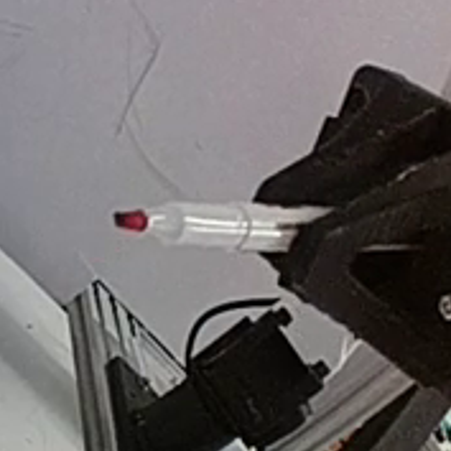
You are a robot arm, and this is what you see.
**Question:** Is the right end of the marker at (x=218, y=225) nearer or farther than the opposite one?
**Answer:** farther

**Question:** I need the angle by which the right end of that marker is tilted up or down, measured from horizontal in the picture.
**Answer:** down by 2°

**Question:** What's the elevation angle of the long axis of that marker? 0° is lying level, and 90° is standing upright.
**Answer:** 25°

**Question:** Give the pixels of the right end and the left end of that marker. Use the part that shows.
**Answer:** (x=324, y=228) and (x=113, y=221)

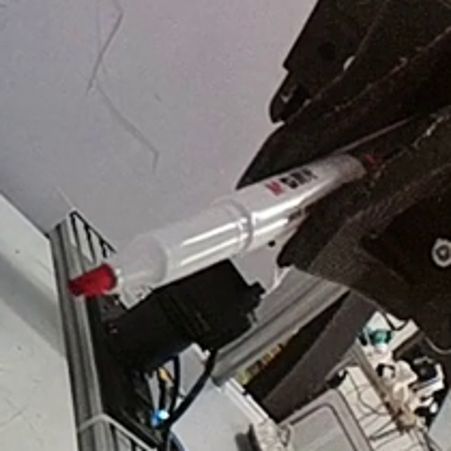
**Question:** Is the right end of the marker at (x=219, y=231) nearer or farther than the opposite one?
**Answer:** farther

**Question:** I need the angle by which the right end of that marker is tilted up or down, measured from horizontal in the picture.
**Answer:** up by 25°

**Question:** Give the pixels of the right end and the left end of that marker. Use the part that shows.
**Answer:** (x=363, y=158) and (x=72, y=296)

